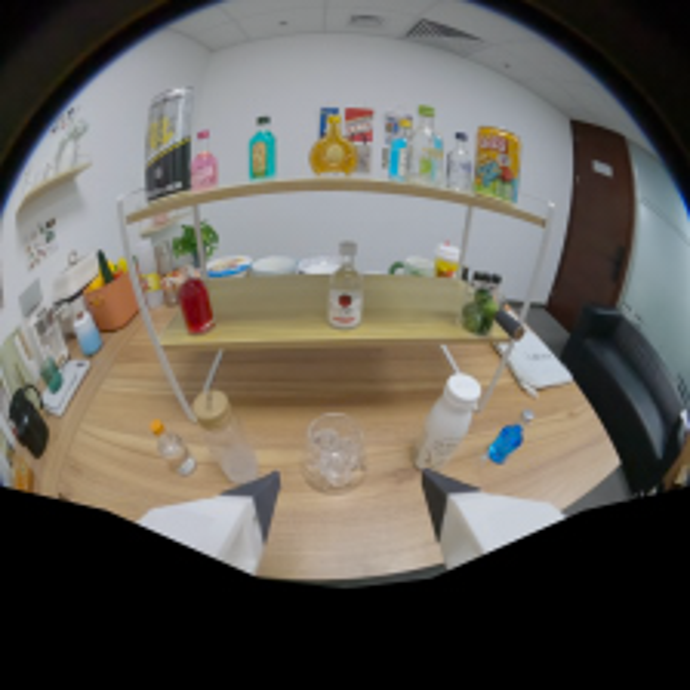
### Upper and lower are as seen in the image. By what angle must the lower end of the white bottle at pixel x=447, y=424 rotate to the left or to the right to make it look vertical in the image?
turn it 25 deg right

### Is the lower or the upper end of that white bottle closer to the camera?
upper

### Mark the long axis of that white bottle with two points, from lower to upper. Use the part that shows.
x=424, y=470 and x=468, y=377

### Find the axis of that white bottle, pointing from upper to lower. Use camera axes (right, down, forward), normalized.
(-0.09, 0.86, 0.51)

